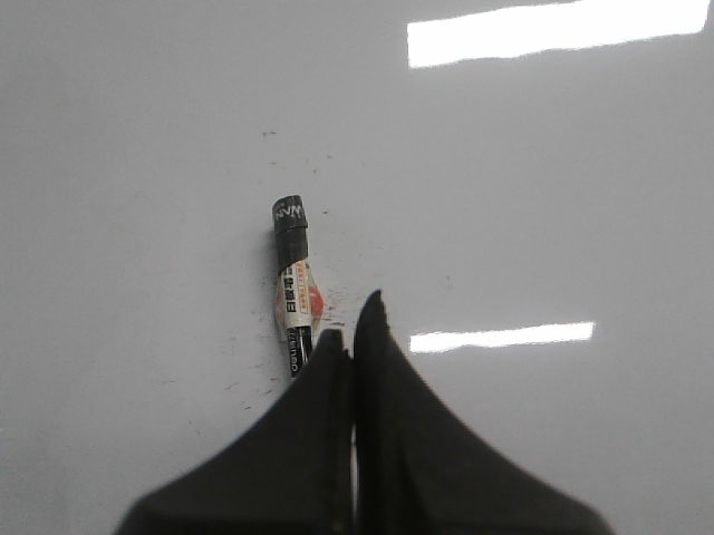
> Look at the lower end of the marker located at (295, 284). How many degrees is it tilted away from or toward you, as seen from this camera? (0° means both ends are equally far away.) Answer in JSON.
{"direction": "toward", "degrees": 7}
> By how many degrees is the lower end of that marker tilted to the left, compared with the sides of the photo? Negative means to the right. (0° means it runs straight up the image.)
-5
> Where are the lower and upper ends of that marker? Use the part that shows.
(302, 375) and (287, 195)
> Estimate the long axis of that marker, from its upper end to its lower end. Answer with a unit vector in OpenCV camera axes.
x=0.10, y=0.98, z=-0.14
